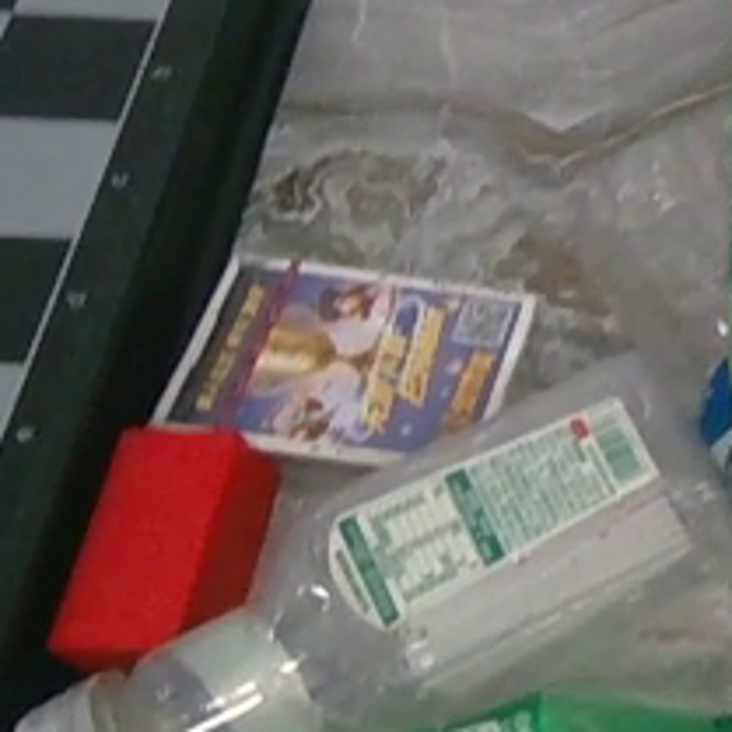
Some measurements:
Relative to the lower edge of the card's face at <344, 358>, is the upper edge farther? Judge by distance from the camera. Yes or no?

yes

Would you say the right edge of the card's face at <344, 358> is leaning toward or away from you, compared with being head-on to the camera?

toward me

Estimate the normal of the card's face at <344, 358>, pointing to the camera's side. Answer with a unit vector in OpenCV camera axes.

x=-0.28, y=-0.48, z=-0.83

